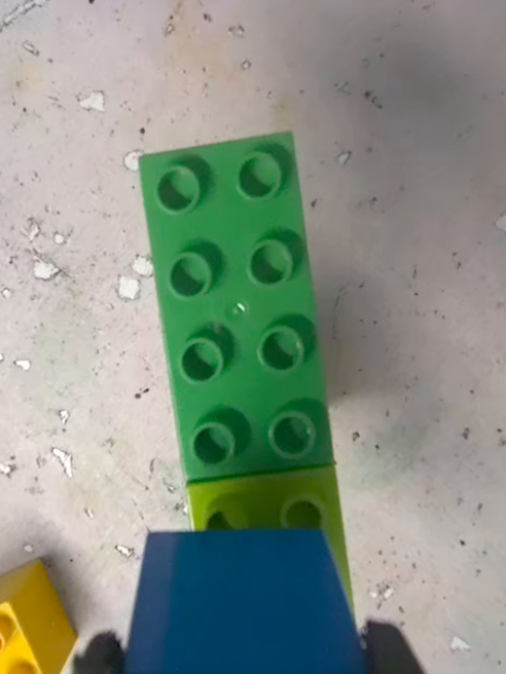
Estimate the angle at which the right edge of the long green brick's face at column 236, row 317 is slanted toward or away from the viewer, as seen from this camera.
1° toward
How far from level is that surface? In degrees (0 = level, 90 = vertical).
3°
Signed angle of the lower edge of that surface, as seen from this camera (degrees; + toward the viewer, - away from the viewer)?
-7
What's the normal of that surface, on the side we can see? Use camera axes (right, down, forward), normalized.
(0.01, 0.14, -0.99)
